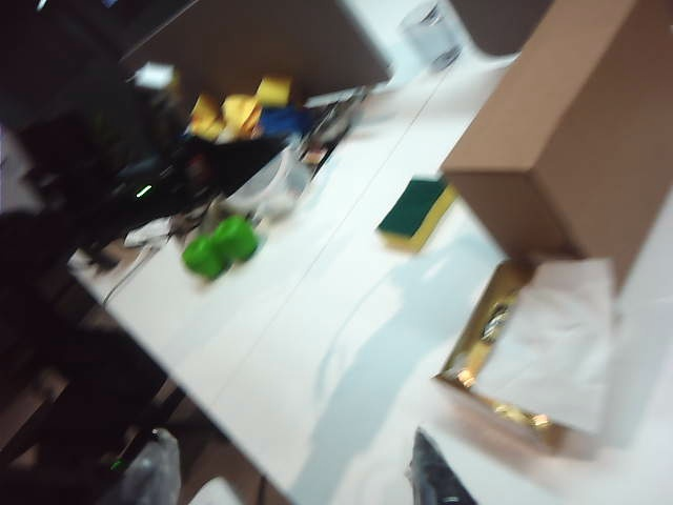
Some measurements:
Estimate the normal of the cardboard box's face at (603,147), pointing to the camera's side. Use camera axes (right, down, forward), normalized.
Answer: x=0.53, y=0.12, z=-0.84
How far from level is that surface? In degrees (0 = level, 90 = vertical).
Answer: 86 degrees.
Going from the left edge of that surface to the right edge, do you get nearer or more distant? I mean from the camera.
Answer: More distant.
